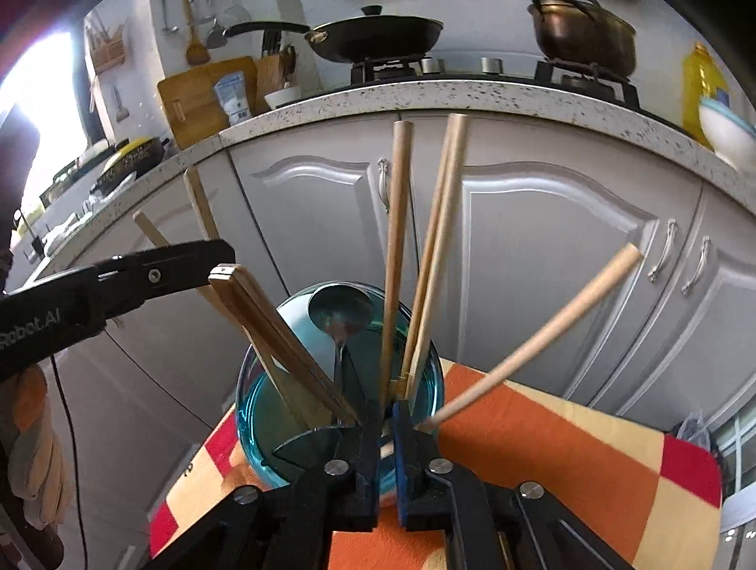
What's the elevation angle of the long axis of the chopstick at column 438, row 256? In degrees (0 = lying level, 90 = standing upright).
71°

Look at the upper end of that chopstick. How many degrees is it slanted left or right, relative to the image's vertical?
11° right

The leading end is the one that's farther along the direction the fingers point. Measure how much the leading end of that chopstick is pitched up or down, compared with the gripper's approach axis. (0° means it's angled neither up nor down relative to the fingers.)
68° down

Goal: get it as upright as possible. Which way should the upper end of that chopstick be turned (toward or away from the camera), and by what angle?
turn it 14° toward the camera

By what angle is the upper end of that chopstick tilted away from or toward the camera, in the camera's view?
25° toward

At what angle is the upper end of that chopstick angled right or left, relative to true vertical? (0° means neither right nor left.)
13° right

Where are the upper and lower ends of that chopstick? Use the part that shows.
column 461, row 114 and column 408, row 399

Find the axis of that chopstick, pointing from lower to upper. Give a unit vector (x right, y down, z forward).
x=0.08, y=-0.89, z=-0.45

